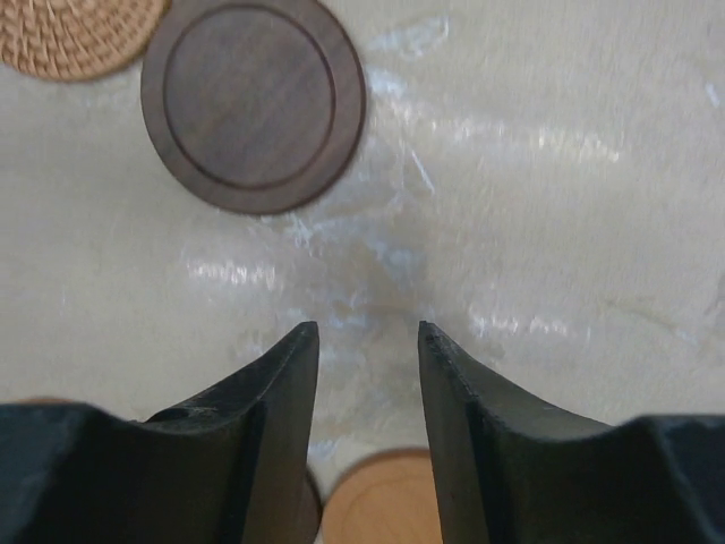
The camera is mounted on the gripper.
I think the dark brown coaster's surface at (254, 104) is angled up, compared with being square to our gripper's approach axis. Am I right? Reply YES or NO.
YES
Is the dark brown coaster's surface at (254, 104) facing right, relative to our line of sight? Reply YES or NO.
NO
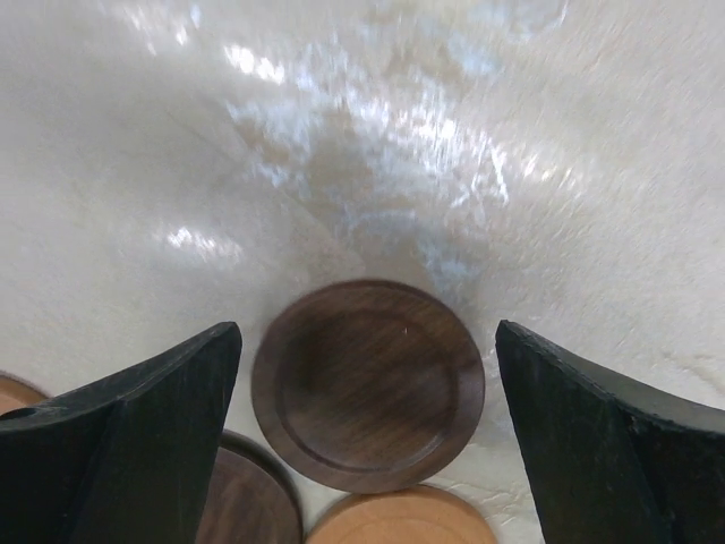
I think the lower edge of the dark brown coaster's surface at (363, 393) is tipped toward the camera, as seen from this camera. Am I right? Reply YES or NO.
NO
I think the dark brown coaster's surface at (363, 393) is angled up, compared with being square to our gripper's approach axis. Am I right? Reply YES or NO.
YES
